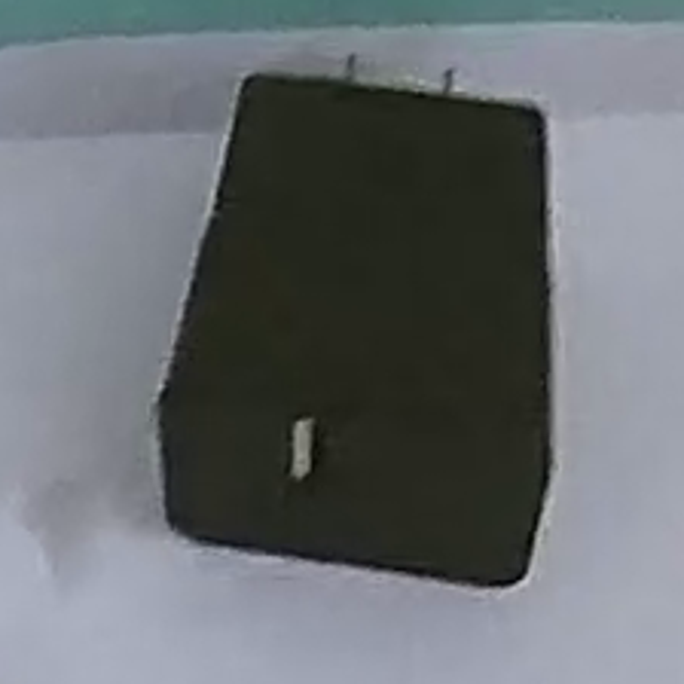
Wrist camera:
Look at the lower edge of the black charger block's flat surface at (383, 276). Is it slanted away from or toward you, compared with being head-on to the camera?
Toward
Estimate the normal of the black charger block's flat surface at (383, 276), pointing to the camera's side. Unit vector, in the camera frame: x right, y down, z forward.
(0.04, -0.60, -0.80)
